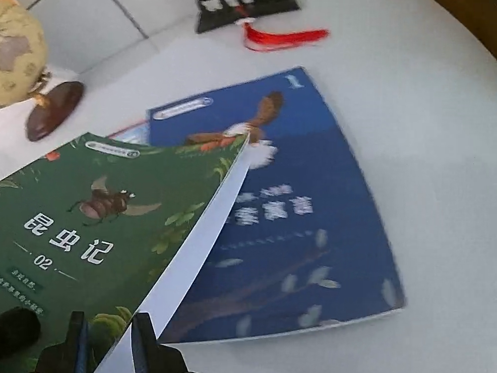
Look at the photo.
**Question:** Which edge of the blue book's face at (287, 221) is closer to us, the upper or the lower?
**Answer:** The lower edge.

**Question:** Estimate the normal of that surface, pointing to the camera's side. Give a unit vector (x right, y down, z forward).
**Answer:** x=-0.16, y=-0.58, z=-0.80

